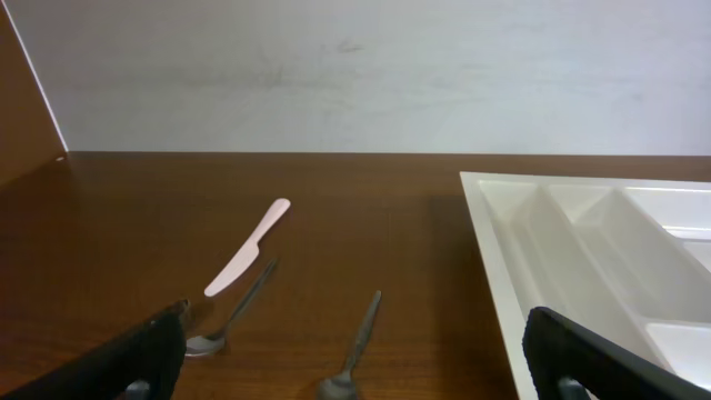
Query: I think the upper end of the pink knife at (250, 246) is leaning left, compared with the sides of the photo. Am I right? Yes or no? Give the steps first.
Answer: Ends: upper (285, 198); lower (212, 299)
Result: No
